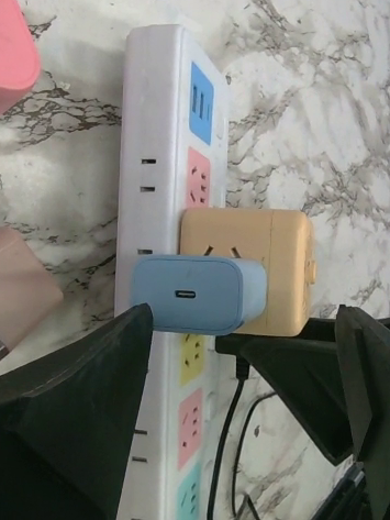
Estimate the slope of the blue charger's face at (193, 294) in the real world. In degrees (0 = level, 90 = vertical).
64°
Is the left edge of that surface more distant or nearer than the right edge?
more distant
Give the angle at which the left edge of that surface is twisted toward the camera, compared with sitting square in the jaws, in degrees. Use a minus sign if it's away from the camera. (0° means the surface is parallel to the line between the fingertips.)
-8
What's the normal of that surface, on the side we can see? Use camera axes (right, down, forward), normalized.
(-0.30, 0.00, -0.95)
